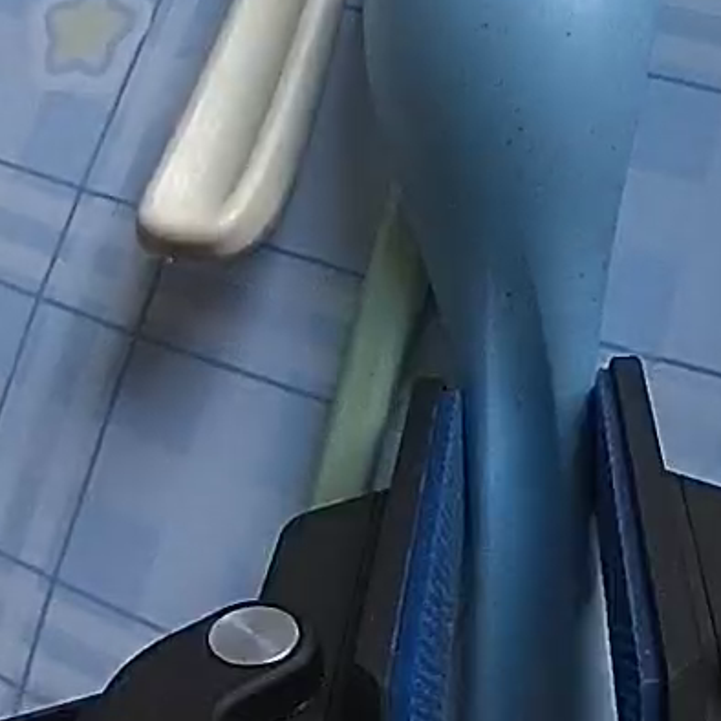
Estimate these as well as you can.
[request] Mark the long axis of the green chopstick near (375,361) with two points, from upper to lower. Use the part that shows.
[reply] (412,210) and (338,511)
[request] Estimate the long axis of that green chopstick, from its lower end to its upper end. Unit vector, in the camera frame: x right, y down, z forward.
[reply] [0.24, -0.97, 0.03]
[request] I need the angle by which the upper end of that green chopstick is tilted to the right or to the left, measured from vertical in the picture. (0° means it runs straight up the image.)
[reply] 14° to the right.
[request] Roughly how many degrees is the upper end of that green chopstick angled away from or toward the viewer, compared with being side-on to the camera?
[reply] 2° away from the viewer.
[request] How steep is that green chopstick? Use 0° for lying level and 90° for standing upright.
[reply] 4°.
